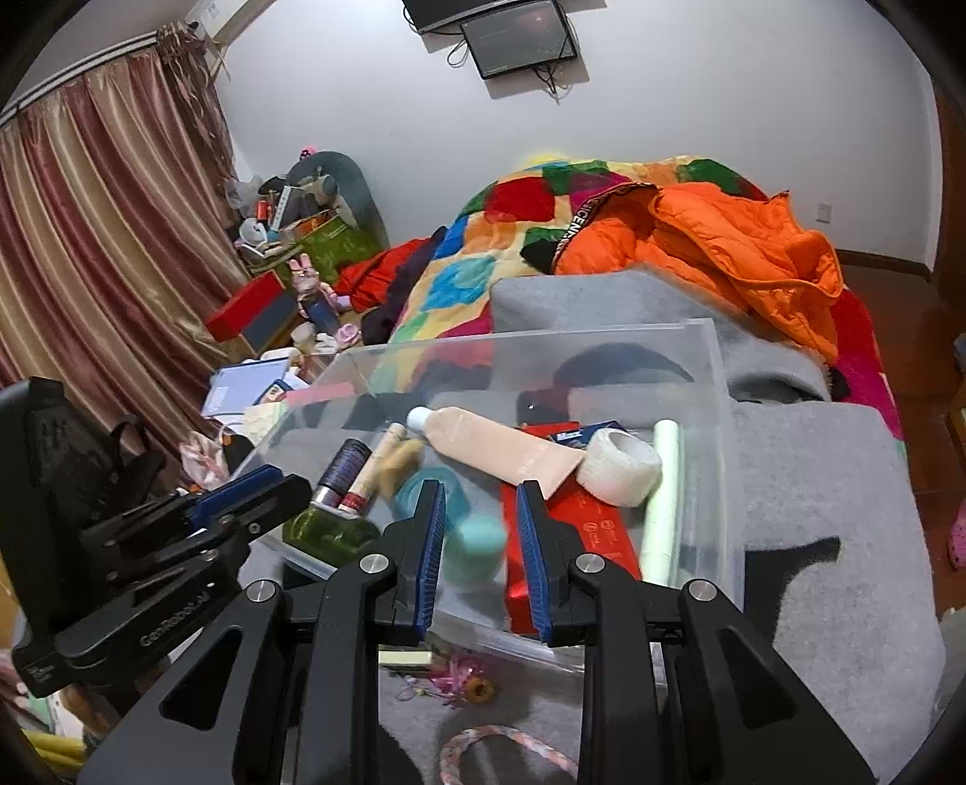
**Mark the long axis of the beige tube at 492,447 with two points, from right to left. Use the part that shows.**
576,479 and 409,414

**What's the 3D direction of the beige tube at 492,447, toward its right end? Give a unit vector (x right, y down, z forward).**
(0.62, 0.14, -0.77)

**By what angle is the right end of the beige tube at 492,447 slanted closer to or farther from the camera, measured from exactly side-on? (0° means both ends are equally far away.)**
50 deg closer to the camera

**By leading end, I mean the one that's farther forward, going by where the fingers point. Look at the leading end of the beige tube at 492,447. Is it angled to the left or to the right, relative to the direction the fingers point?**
To the left

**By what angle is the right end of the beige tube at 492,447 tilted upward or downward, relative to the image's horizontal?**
21 deg downward

